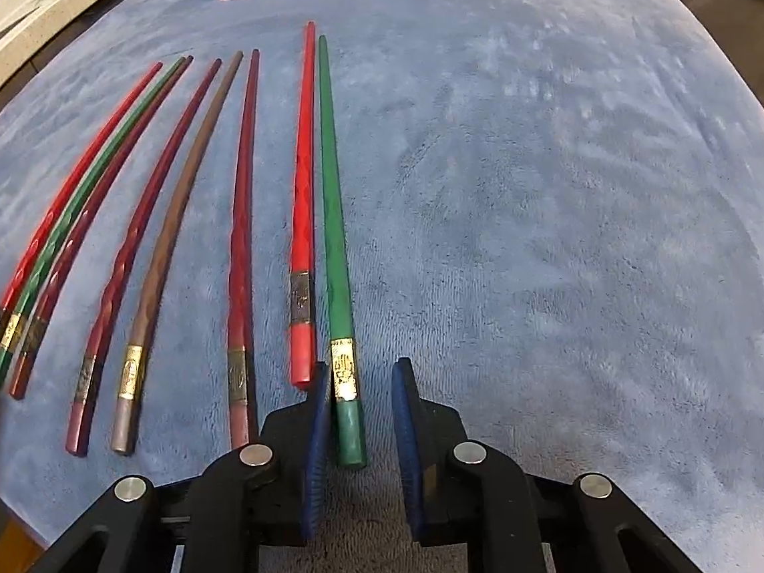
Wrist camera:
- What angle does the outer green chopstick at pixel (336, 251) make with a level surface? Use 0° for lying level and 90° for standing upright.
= 1 degree.
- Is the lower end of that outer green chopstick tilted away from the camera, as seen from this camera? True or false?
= False.
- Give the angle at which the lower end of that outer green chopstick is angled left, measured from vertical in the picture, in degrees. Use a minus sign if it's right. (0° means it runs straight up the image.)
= -4
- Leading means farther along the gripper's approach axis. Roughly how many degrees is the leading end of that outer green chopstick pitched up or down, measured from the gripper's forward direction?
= Up by 44 degrees.
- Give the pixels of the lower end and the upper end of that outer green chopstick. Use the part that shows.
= (354, 468) and (322, 35)
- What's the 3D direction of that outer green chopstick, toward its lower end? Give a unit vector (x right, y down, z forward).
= (0.12, 0.86, -0.49)
